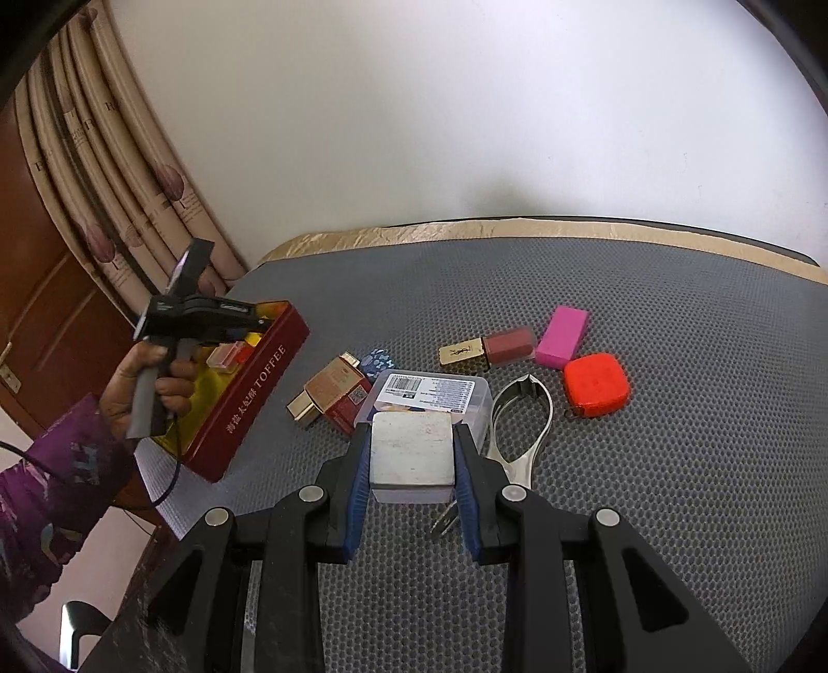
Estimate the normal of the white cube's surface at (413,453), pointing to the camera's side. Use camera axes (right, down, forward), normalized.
(-0.07, -0.65, -0.76)

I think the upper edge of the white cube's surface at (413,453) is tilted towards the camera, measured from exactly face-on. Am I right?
no

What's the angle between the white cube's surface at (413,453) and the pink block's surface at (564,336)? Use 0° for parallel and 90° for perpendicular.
15 degrees

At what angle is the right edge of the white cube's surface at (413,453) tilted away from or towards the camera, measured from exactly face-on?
4 degrees towards

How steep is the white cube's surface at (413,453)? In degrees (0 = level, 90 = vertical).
17 degrees

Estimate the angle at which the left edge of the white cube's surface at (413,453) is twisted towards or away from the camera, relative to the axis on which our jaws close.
4 degrees away

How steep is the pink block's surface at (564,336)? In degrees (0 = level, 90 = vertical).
2 degrees

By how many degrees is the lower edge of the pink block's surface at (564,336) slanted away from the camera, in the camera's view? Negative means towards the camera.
-44

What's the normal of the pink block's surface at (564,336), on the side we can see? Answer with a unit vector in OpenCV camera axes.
(-0.31, -0.69, -0.65)

